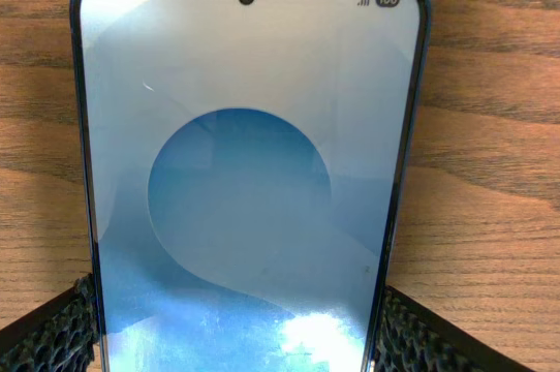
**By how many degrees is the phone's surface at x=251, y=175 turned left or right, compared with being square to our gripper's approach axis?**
Left by 1 degree

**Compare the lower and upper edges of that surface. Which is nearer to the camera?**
Upper

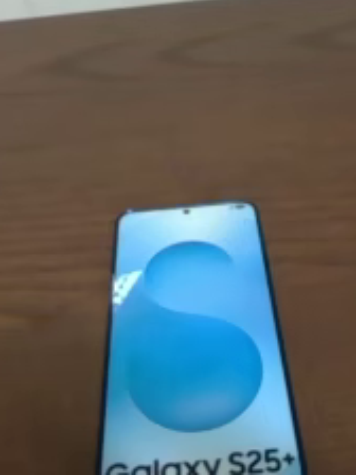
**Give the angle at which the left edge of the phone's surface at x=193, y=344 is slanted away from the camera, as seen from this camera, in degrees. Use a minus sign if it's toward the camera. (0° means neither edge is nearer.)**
5

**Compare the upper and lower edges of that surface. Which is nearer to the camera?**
Lower

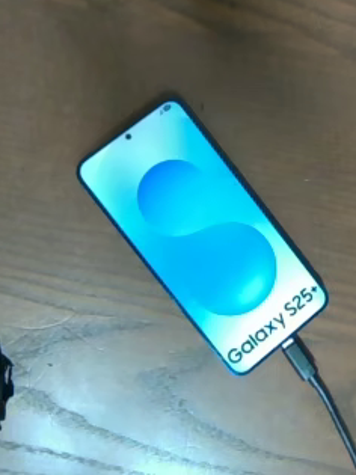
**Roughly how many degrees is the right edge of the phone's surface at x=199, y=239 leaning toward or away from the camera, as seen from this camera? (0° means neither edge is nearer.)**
Away by 5 degrees

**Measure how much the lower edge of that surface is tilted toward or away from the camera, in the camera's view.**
Away by 2 degrees

